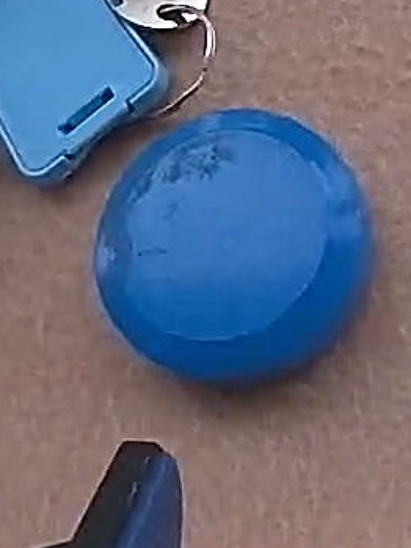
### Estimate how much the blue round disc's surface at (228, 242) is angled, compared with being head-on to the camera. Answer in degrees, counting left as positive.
20

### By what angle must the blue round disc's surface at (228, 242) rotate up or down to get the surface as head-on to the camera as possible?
turn it 21° down

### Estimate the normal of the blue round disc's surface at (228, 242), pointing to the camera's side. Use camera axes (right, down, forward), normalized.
[-0.35, -0.31, -0.89]

